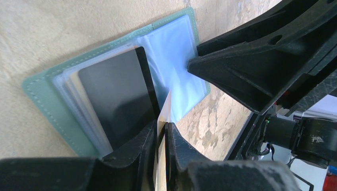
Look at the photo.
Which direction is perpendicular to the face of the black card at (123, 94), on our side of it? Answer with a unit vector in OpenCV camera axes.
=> x=0.67, y=0.18, z=-0.72
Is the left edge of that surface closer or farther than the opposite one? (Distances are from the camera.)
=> Closer.
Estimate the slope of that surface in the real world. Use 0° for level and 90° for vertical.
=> 1°.
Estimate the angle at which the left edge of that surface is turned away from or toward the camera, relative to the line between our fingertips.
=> Toward by 42°.
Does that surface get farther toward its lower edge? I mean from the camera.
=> Yes.
